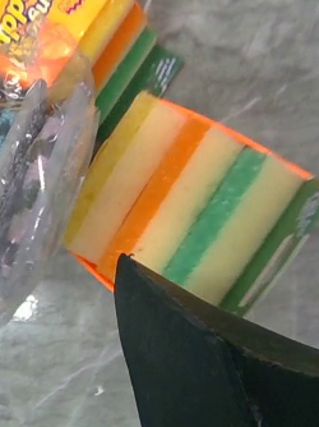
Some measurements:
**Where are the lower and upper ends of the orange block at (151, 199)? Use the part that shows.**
(102, 273) and (201, 120)

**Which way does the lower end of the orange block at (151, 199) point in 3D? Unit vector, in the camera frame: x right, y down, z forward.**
[-0.53, 0.85, 0.02]

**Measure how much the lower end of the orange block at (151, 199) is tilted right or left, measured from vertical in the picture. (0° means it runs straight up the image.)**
left by 33 degrees

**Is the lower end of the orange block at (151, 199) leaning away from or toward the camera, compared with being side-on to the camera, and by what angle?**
0 degrees

